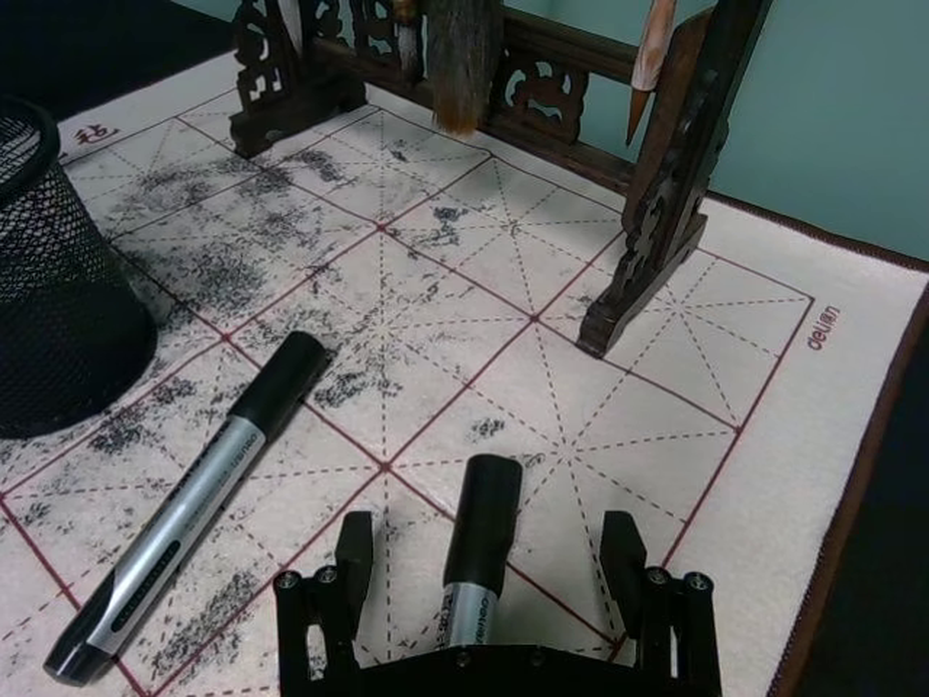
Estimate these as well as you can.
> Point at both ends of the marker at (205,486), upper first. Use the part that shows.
(316,339) and (57,679)
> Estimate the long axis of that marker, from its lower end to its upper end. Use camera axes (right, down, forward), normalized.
x=0.38, y=-0.70, z=0.60
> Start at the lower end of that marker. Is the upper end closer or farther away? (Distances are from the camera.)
farther away
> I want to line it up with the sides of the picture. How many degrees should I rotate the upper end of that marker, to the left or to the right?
turn it left by 37 deg
